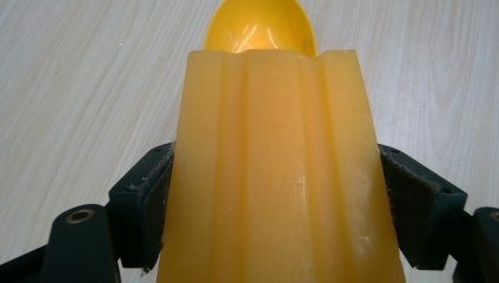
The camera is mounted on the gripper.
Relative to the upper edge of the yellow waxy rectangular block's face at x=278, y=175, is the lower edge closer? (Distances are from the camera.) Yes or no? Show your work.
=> Normal (right, down, forward): (-0.01, -0.35, -0.94)
Result: yes
